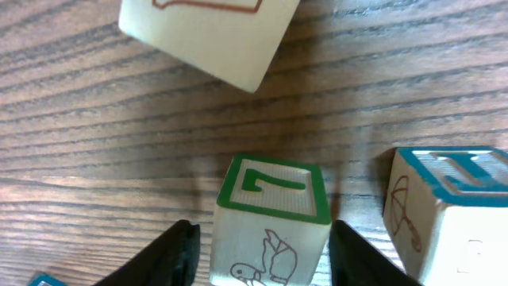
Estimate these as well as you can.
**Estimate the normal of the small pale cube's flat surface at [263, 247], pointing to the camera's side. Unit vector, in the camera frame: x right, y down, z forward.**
(-0.10, 0.34, -0.93)

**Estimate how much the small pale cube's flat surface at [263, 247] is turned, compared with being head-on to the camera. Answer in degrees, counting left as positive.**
6

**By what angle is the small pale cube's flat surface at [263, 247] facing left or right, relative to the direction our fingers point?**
6° left.

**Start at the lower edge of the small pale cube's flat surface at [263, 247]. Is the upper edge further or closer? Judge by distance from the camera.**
Closer.

